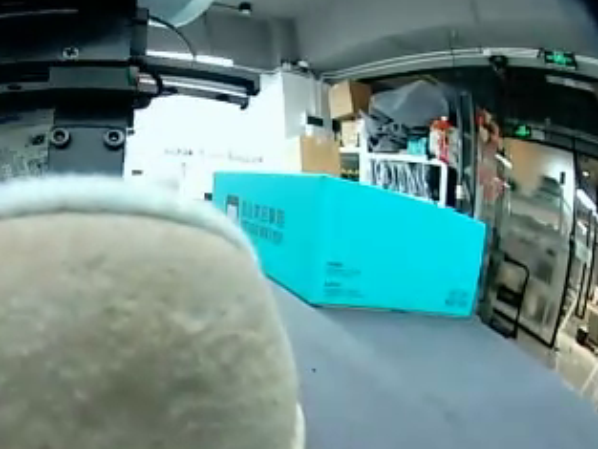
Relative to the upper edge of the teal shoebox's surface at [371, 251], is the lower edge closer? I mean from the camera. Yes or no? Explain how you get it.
Normal (right, down, forward): x=0.48, y=0.14, z=-0.87
Result: no
